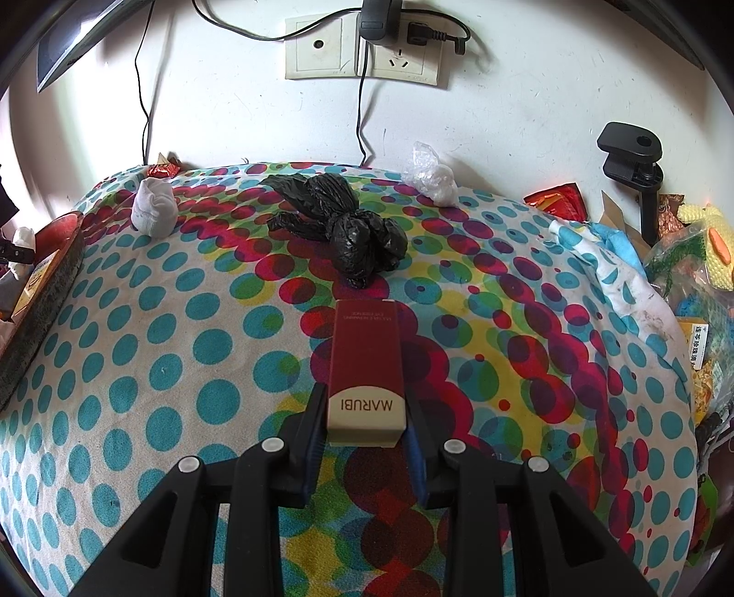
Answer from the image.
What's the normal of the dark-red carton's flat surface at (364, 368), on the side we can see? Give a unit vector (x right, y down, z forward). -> x=0.04, y=-0.69, z=-0.72
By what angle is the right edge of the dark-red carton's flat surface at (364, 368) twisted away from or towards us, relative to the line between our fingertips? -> Away from us by 1 deg
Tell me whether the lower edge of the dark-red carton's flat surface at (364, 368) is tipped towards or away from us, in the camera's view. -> Towards us
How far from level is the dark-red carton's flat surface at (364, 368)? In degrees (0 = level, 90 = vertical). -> 1 deg
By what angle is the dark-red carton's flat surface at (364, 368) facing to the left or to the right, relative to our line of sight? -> To the right by 2 deg
